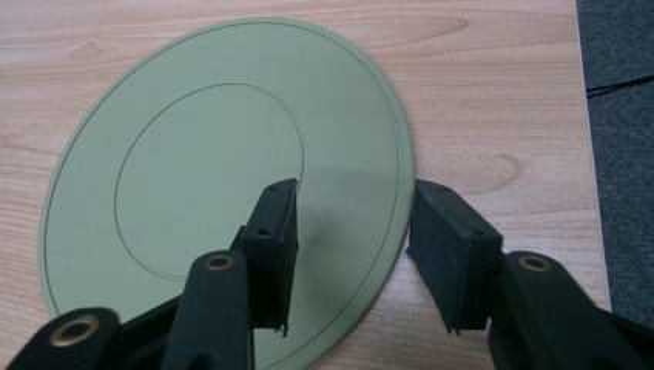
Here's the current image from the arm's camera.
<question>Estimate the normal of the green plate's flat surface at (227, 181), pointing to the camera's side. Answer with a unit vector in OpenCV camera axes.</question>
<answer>x=-0.22, y=-0.34, z=-0.92</answer>
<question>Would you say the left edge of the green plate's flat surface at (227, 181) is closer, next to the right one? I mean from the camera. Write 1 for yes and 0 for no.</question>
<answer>0</answer>
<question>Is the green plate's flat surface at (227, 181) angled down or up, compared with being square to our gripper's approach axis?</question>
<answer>Up.</answer>
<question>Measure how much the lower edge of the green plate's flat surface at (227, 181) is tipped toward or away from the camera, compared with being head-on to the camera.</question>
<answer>23 deg toward.</answer>
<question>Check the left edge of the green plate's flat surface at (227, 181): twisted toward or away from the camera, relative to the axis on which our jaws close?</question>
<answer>Away.</answer>
